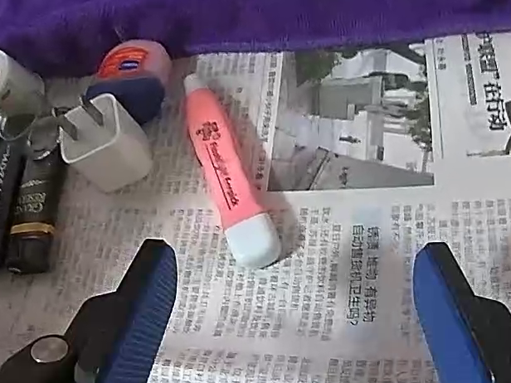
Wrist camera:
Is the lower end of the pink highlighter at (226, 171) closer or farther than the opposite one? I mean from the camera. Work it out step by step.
Ends: lower (263, 268); upper (192, 74)
Axis, upper to lower (right, down, forward): (0.32, 0.80, -0.50)
Result: closer

